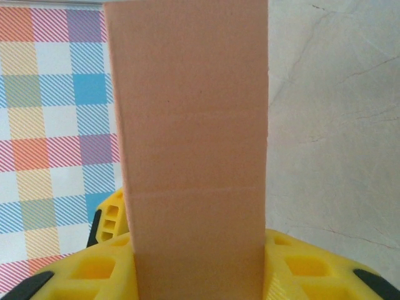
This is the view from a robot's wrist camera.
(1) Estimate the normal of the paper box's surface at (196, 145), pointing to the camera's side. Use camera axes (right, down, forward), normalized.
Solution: x=0.05, y=0.20, z=-0.98
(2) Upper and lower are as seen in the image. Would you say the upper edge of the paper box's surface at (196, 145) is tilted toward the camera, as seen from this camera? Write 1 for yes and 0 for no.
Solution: 1
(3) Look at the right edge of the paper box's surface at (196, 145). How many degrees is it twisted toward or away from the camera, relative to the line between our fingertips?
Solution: 3° away from the camera
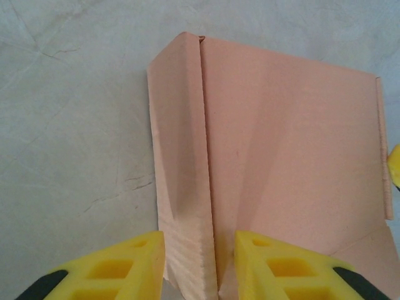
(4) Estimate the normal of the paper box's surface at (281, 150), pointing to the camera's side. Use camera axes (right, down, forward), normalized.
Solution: x=0.54, y=-0.03, z=-0.84
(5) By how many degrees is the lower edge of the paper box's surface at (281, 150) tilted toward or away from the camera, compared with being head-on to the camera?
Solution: 3° toward the camera
